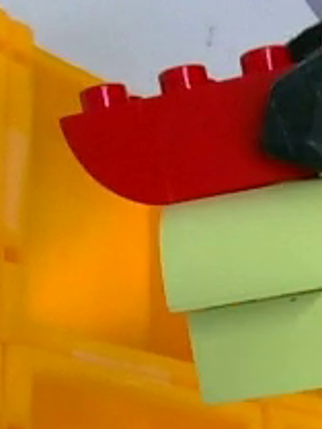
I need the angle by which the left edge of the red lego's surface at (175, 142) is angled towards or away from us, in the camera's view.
13 degrees away from us
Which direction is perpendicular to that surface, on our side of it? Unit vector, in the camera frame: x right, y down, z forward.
(-0.24, 0.02, -0.97)
